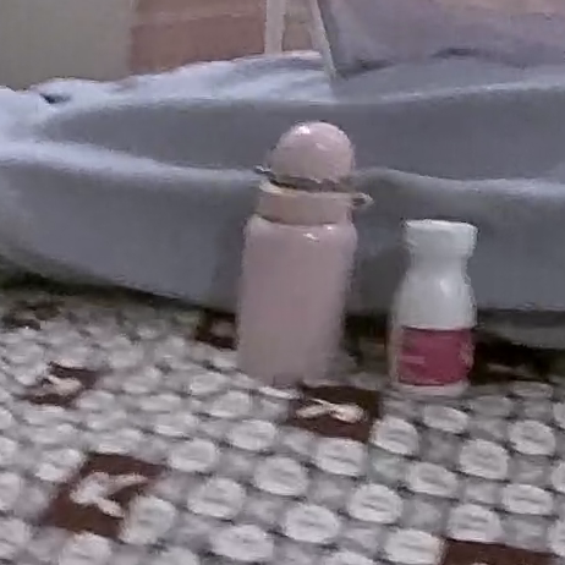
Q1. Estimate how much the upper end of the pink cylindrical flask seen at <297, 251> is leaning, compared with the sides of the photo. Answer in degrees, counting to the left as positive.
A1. -7

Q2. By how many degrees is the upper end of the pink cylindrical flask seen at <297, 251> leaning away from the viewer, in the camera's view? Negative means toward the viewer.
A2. -9

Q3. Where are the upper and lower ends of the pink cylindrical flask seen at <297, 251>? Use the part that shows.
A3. <317, 121> and <284, 384>

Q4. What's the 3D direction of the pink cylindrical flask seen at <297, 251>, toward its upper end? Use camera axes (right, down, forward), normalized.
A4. [0.06, -0.98, -0.19]

